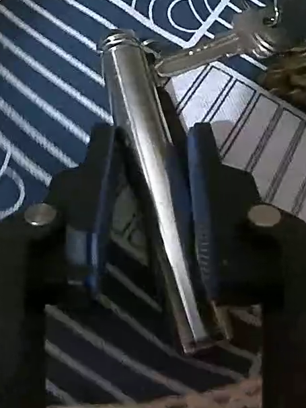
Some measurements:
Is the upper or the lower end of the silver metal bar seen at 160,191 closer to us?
The lower end
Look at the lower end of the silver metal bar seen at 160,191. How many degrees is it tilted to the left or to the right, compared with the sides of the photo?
To the right by 15 deg
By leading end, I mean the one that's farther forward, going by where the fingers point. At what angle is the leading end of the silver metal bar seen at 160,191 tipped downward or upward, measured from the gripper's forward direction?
Upward by 31 deg
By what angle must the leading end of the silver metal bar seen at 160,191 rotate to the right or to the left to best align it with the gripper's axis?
Turn it to the right by 15 deg
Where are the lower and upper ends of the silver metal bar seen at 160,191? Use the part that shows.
203,350 and 120,29
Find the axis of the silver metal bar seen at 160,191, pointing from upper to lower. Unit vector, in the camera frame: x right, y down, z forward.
[0.22, 0.92, -0.33]
